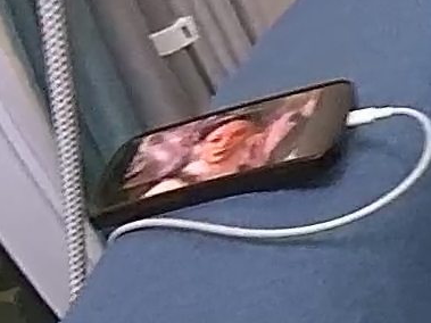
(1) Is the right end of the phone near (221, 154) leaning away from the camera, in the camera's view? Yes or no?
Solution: No
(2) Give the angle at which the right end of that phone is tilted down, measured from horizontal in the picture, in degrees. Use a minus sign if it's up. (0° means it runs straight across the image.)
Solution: -18
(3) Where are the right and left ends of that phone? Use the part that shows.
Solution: (360, 114) and (86, 201)
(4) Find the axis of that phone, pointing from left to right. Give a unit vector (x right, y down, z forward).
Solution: x=0.89, y=-0.24, z=-0.39
